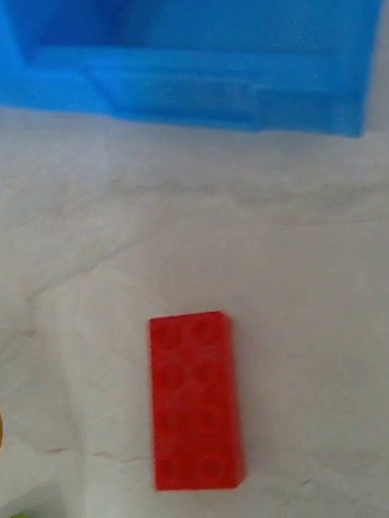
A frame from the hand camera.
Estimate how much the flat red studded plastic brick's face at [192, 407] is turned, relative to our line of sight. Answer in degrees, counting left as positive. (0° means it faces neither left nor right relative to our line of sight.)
13

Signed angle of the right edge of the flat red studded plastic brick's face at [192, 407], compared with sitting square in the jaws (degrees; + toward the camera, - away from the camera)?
11

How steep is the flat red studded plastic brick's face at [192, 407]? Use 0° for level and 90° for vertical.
2 deg

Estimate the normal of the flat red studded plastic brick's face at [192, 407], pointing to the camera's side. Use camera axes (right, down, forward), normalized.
(-0.23, -0.25, -0.94)

